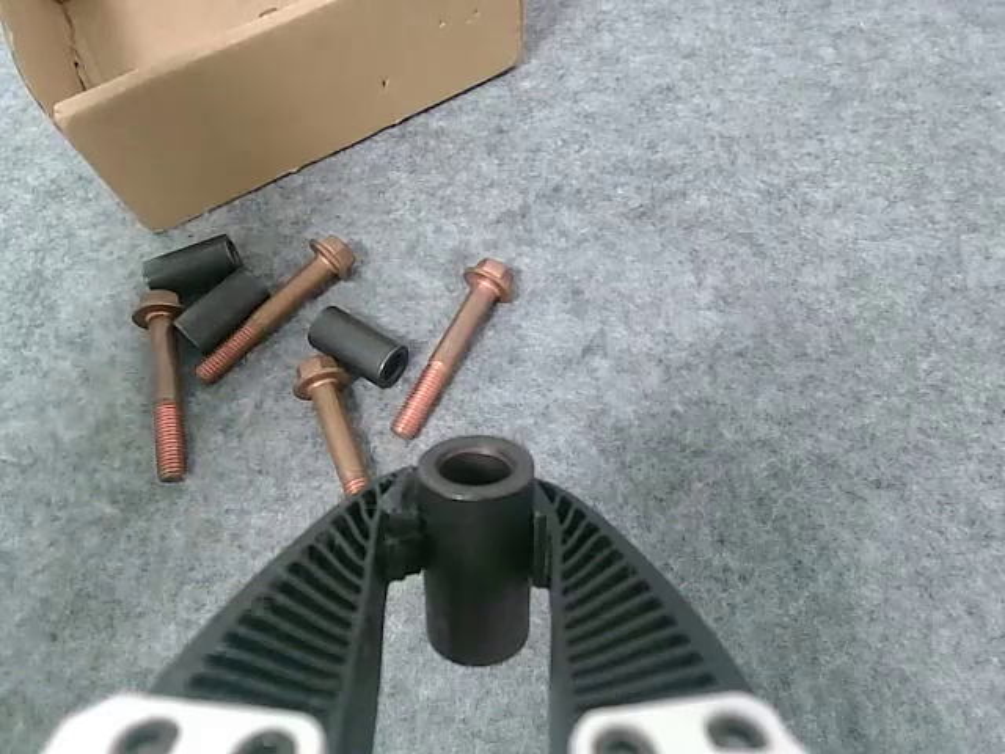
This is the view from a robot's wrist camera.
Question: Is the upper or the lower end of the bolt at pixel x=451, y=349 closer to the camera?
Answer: lower

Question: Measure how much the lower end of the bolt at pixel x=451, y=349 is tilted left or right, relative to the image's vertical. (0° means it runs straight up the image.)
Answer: 31 degrees left

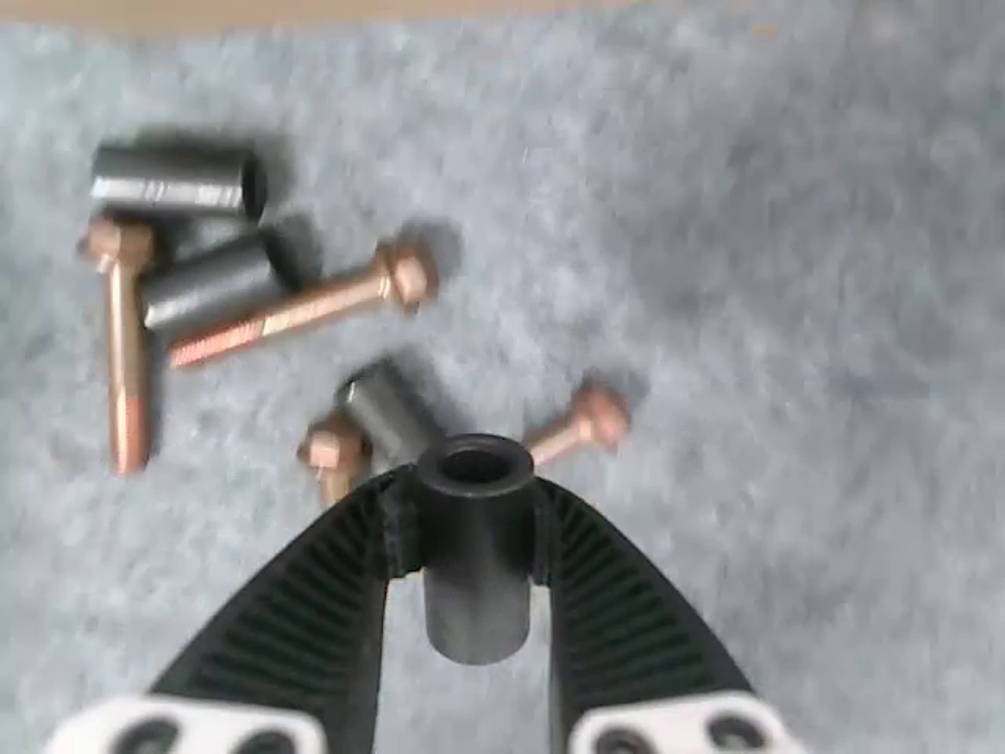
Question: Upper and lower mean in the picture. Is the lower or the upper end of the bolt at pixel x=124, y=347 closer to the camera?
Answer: upper

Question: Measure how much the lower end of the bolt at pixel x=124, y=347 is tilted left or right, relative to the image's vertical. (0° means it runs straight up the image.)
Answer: 4 degrees right

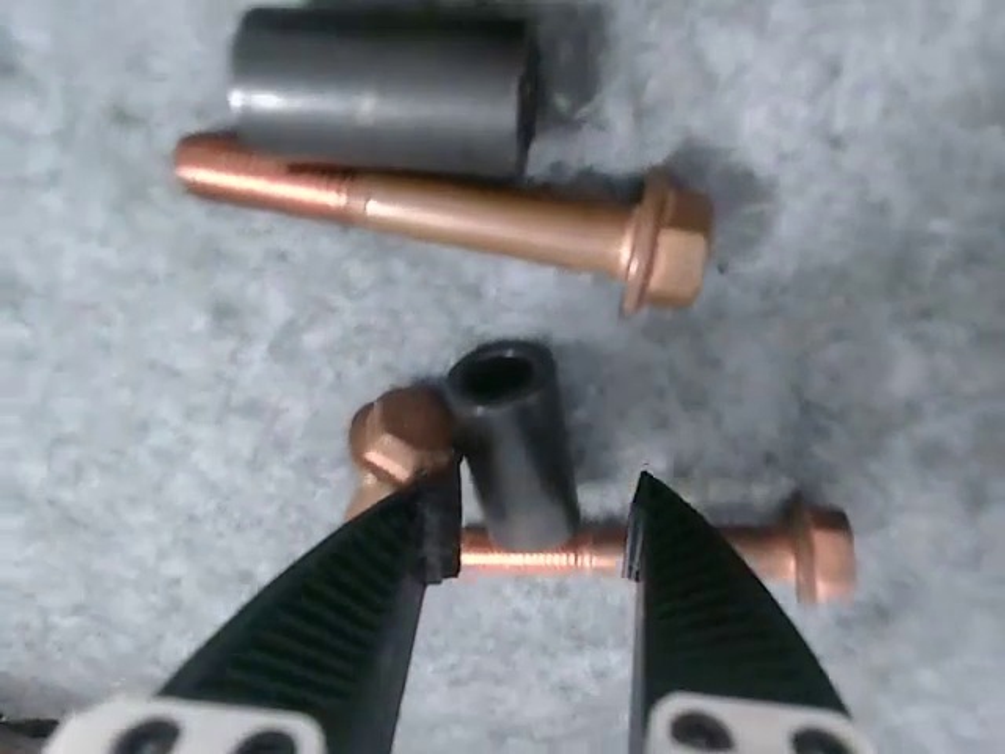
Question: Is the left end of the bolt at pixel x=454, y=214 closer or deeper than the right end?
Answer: deeper

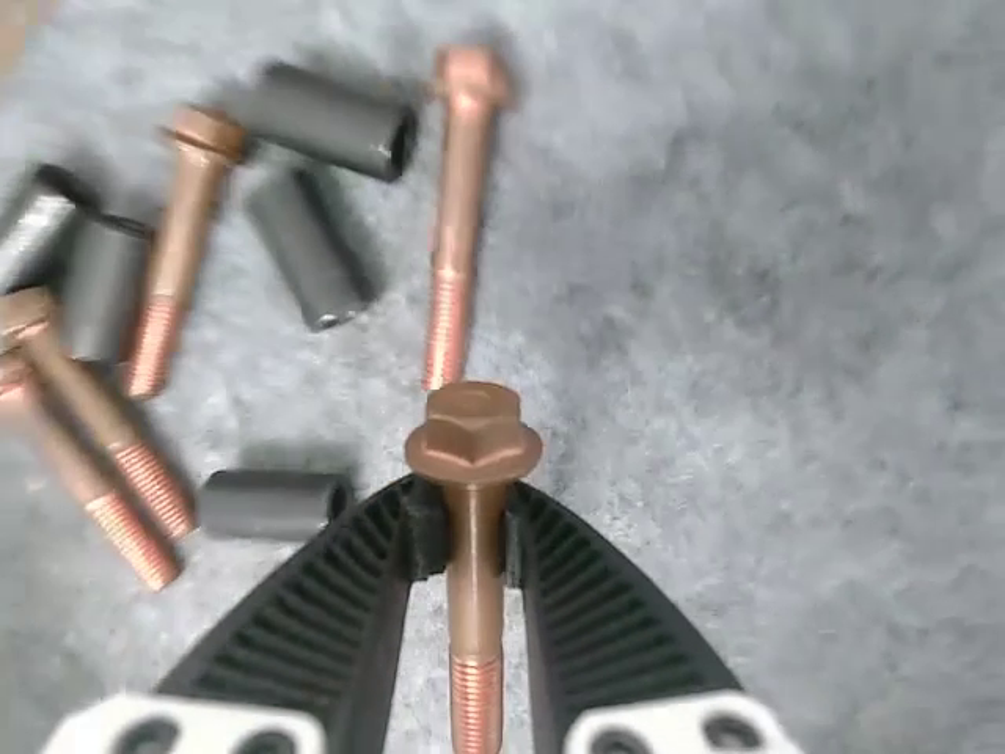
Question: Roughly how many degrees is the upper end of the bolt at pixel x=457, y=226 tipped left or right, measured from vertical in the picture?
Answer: 6 degrees right

